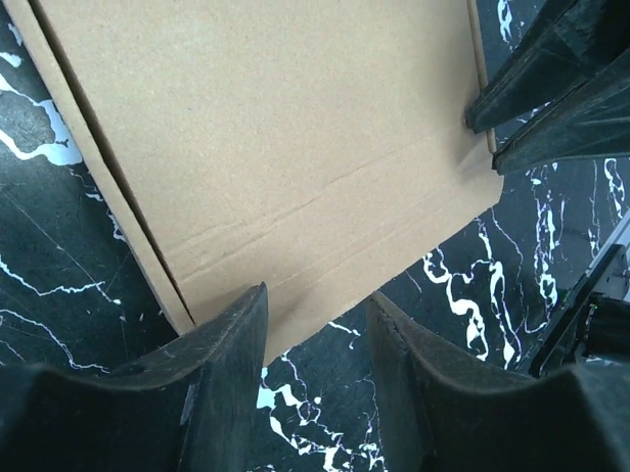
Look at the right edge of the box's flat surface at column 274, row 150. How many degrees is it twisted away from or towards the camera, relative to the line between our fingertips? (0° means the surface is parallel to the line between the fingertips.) Away from the camera by 35 degrees.
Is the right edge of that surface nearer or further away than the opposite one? Further away.
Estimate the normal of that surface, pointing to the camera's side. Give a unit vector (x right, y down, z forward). [0.56, 0.09, -0.82]
